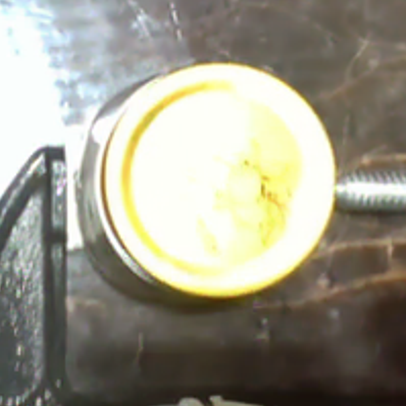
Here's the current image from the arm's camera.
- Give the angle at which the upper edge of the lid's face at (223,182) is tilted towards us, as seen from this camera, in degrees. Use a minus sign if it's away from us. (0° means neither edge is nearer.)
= -3
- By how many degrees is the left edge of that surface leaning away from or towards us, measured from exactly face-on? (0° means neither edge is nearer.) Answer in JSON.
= {"direction": "towards", "degrees": 11}
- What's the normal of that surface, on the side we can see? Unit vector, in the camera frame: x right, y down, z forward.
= x=0.17, y=-0.03, z=-0.99
